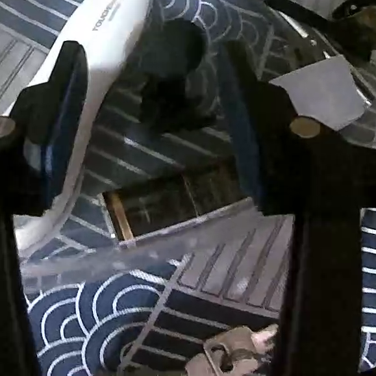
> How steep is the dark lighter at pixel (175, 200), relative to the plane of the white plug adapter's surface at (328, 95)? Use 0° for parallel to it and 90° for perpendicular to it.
7°
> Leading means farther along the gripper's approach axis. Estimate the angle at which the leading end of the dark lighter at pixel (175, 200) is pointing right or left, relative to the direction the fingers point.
Right by 70°
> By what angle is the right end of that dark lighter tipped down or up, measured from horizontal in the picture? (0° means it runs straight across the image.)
Up by 19°
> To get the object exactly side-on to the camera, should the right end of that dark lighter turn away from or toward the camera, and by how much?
Turn it toward the camera by 12°
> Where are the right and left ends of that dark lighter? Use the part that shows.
(239, 175) and (110, 220)
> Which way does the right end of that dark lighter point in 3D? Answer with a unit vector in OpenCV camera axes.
(0.91, -0.35, 0.23)
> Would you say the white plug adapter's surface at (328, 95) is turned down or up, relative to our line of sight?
Up
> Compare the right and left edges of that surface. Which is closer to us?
The left edge
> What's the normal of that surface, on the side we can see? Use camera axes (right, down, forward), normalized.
(0.07, -0.12, -0.99)
